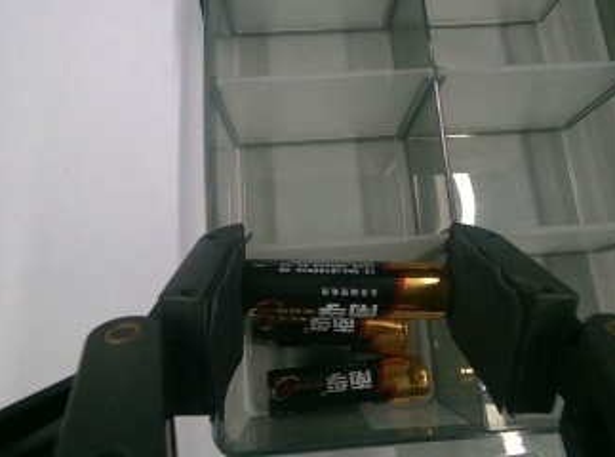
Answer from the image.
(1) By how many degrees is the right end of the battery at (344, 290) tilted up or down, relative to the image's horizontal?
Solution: 1 degree down.
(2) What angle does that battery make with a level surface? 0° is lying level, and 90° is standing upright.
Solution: 1 degree.
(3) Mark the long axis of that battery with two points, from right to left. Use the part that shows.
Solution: (450, 292) and (243, 288)
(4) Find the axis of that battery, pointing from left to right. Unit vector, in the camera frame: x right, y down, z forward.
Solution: [1.00, 0.02, 0.01]
